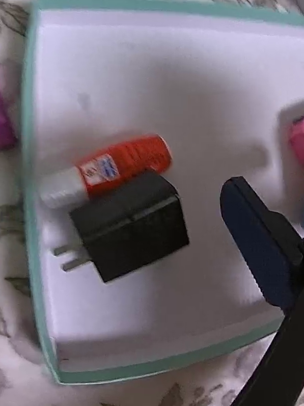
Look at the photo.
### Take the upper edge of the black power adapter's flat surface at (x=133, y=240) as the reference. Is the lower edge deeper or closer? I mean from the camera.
Deeper

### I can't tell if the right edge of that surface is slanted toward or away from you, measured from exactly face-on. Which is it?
Away from me

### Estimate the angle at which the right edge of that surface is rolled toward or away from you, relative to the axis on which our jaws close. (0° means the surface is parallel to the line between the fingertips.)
14 deg away from me

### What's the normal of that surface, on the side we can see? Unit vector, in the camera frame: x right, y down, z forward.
x=0.41, y=0.41, z=-0.81

